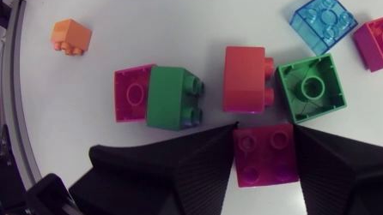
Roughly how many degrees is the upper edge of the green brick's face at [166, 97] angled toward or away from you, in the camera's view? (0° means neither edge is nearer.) 6 degrees away from me
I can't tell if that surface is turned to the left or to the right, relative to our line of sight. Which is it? to the left
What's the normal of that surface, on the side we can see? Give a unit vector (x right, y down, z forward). x=-0.30, y=-0.03, z=-0.95
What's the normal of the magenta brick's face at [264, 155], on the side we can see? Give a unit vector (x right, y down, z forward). x=-0.38, y=-0.07, z=-0.92
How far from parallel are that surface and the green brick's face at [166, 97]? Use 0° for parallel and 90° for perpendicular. 5 degrees
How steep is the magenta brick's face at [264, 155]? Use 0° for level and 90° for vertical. 5 degrees
